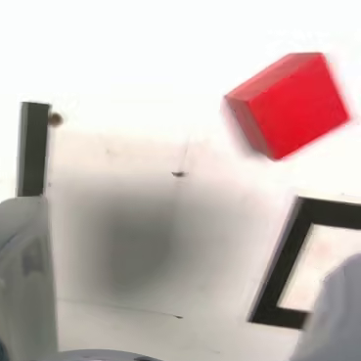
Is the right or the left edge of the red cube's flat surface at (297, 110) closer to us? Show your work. Normal (right, down, forward): x=0.15, y=0.24, z=-0.96
Result: Left
